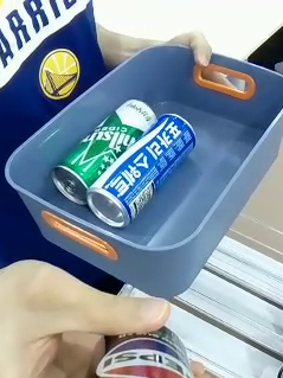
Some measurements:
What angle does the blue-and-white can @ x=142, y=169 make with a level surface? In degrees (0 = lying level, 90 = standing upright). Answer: 2°.
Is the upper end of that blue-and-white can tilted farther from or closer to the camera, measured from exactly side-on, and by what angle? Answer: 33° farther from the camera.
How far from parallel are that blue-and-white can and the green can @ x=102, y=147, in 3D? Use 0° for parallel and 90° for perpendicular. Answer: 1°.
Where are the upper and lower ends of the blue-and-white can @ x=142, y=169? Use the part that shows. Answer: x=186, y=121 and x=98, y=217
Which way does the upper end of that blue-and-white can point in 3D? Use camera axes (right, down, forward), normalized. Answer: x=0.57, y=-0.65, z=0.50
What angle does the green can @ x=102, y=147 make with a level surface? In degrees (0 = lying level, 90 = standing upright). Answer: 3°.
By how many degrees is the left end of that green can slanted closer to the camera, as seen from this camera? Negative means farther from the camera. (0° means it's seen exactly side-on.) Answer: 31
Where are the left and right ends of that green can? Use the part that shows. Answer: x=58, y=190 and x=148, y=105
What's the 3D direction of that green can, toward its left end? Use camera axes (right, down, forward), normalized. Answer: x=-0.58, y=0.64, z=-0.50
